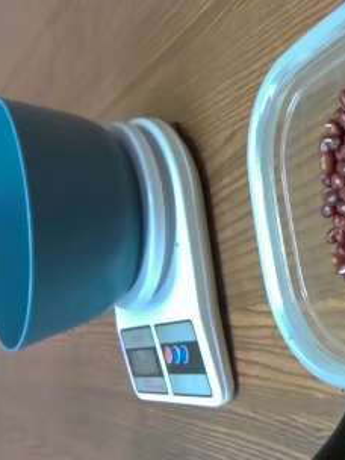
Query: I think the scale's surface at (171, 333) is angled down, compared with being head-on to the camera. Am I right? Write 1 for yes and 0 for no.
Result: 1
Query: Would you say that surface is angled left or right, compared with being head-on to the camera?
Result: left
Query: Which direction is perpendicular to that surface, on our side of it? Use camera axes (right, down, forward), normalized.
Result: [-0.90, 0.17, -0.40]
